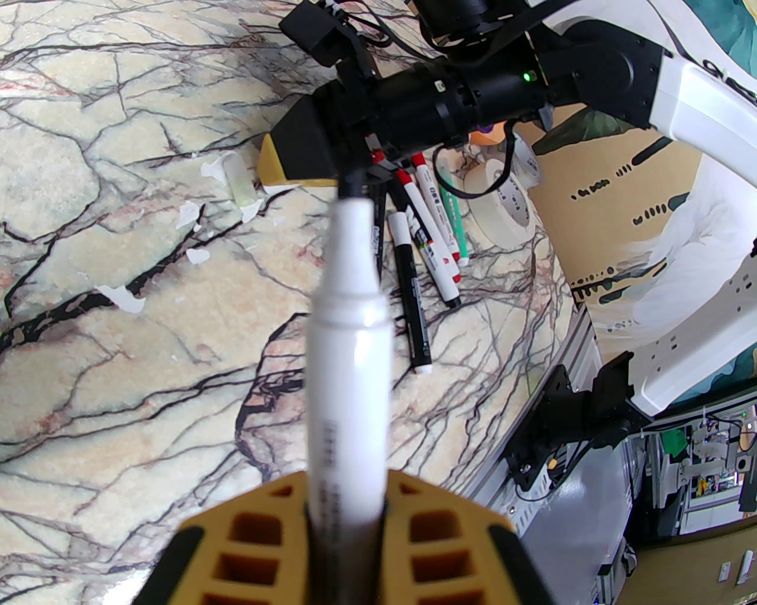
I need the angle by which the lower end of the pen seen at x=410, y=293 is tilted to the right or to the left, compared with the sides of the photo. right by 9°
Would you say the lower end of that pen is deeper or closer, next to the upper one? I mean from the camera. closer
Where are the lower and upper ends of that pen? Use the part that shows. x=422, y=373 and x=396, y=212
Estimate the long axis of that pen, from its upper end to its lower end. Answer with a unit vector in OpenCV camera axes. [0.14, 0.97, -0.21]
